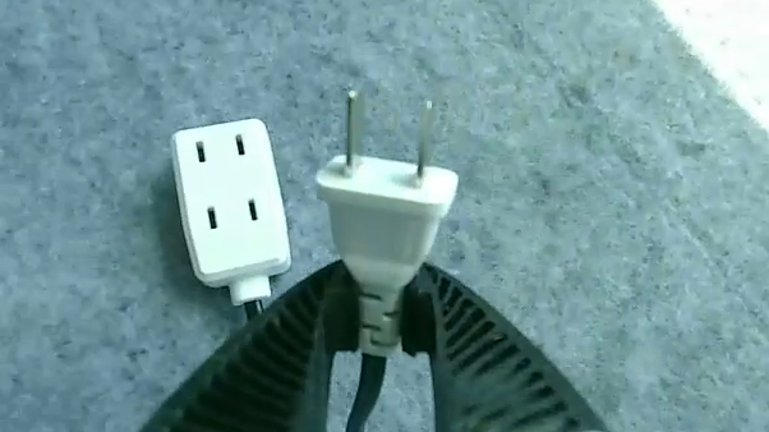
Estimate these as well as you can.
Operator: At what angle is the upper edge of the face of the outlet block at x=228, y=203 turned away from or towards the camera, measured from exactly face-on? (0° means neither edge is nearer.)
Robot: 15° away from the camera.
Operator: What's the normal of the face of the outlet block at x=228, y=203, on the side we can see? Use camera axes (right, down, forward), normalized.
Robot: (0.13, -0.24, -0.96)
